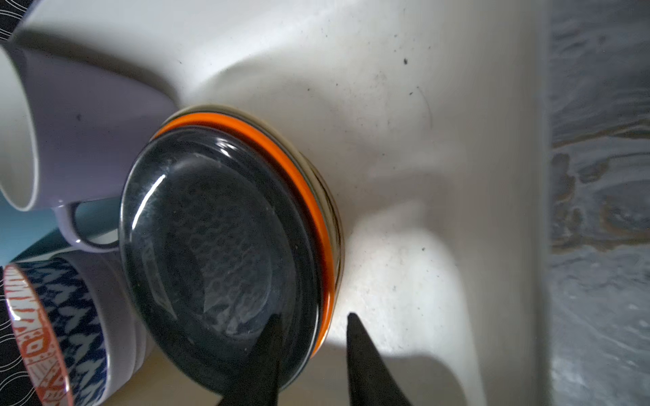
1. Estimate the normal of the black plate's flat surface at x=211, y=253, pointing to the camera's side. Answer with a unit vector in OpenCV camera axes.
(-0.26, 0.12, -0.96)
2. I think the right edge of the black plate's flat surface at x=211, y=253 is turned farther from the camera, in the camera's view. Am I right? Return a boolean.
False
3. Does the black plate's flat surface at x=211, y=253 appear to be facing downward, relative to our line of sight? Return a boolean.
True
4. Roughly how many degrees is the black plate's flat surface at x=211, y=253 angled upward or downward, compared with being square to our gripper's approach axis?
Upward by 21 deg.
